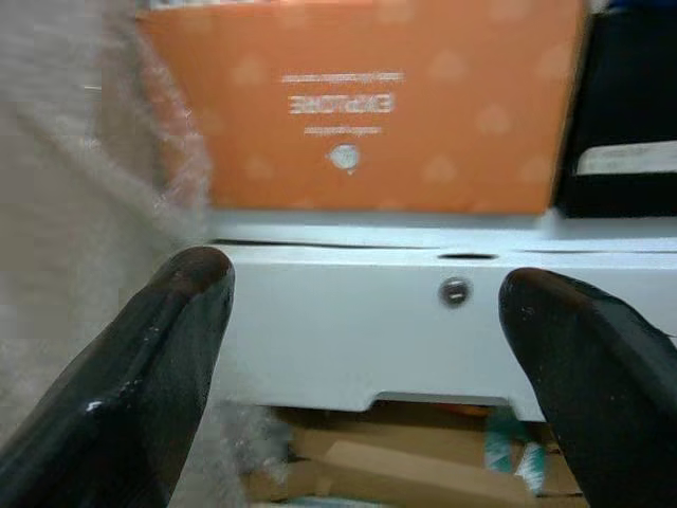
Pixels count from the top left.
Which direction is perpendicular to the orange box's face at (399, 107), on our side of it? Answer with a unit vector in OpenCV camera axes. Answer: (-0.16, 0.44, -0.88)
